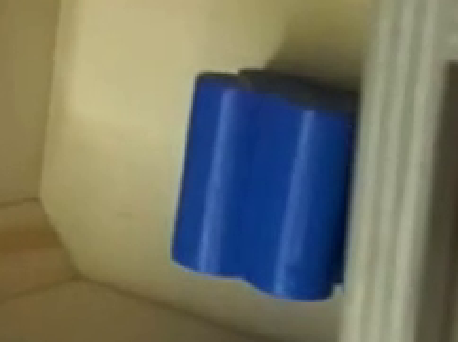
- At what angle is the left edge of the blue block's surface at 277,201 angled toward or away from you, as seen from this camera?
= Away from me by 21°.
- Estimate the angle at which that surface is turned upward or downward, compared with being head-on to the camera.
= Downward by 6°.
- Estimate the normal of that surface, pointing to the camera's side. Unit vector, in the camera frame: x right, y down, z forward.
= (-0.39, 0.09, -0.92)
